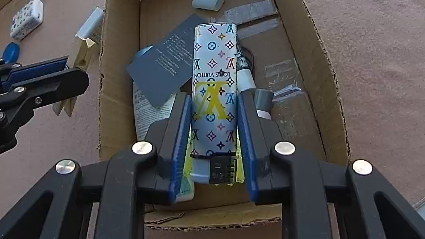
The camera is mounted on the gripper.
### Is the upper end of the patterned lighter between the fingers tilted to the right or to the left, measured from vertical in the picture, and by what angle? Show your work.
Ends: upper column 217, row 22; lower column 211, row 183
Result: right by 2 degrees

